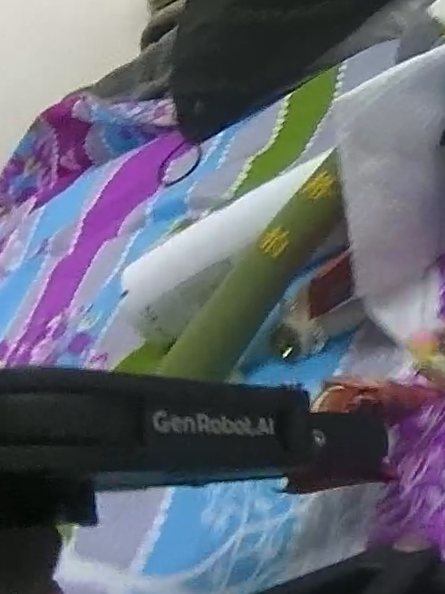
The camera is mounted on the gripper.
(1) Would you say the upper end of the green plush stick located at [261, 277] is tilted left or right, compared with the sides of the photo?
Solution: Right.
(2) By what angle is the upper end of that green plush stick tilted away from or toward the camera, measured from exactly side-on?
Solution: 7° toward.
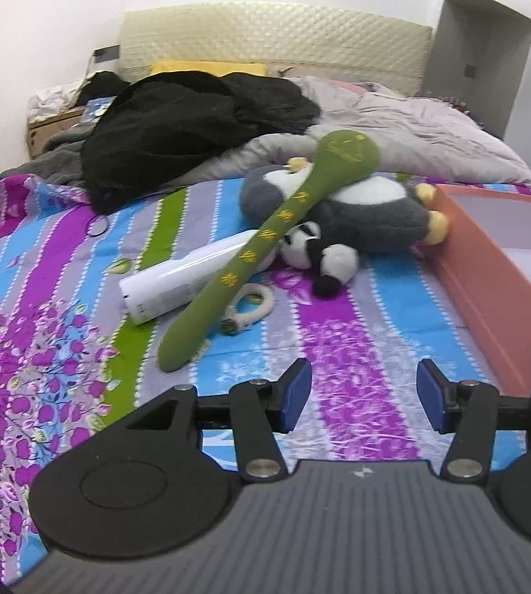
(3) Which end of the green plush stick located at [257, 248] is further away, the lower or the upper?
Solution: Upper.
